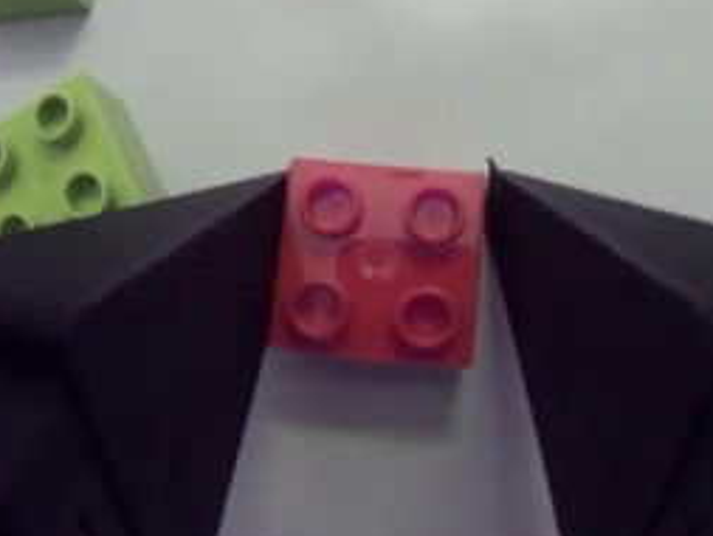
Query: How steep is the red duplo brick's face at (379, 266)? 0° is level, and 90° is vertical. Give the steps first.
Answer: Normal (right, down, forward): [-0.08, 0.05, -1.00]
Up: [-0.08, -0.05, -1.00]
Result: 6 degrees
